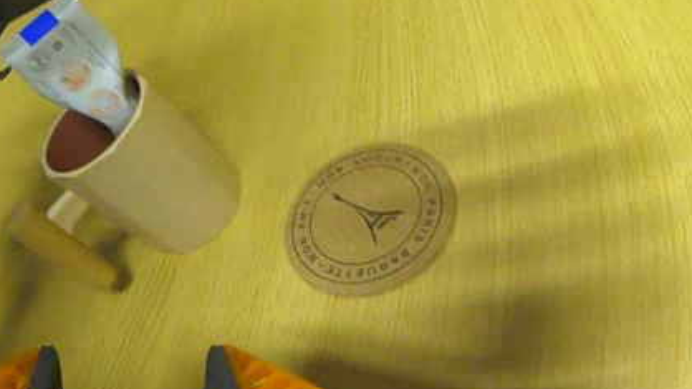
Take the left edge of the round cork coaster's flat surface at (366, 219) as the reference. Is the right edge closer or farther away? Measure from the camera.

closer

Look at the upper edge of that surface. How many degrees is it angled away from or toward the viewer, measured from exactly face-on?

28 degrees away

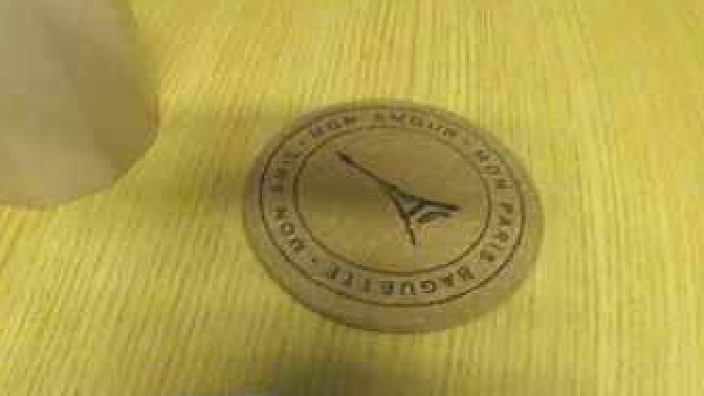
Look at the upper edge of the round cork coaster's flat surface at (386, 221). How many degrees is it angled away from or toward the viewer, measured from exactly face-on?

35 degrees away

